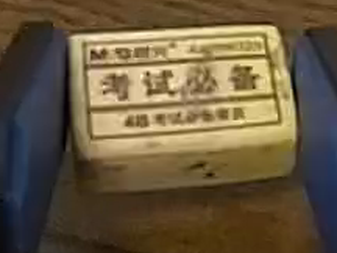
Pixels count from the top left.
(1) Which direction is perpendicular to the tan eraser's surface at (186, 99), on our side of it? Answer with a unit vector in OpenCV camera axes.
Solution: (0.00, -0.66, -0.75)
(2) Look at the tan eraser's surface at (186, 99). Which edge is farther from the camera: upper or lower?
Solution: The upper edge.
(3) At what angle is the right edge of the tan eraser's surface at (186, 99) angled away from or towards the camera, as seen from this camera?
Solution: 1 degree away from the camera.
